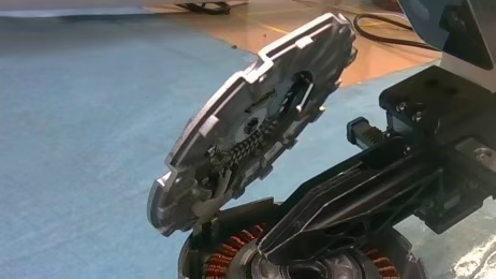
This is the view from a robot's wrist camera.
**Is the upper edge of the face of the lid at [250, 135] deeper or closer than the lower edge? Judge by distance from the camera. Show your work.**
Normal (right, down, forward): x=0.66, y=0.61, z=-0.43
Result: Closer

